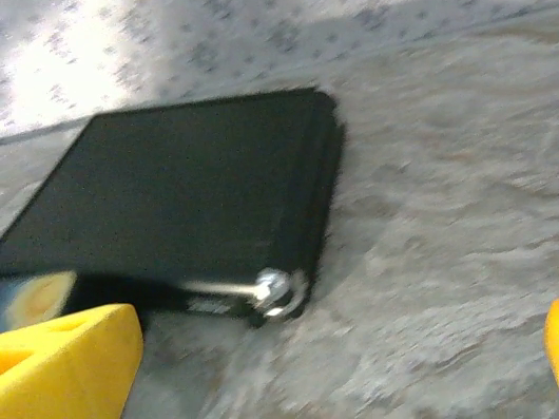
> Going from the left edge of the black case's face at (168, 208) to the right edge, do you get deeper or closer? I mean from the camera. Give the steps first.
Normal (right, down, forward): [-0.37, -0.57, -0.74]
Result: Closer
